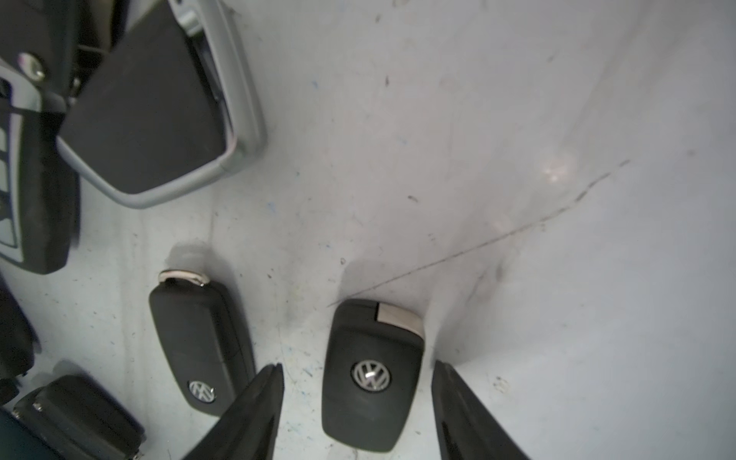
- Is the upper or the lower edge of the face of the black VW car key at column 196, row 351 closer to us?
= upper
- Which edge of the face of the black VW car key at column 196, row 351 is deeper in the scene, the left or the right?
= left
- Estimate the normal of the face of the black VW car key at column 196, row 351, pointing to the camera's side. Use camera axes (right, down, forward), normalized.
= (-0.19, 0.32, -0.93)
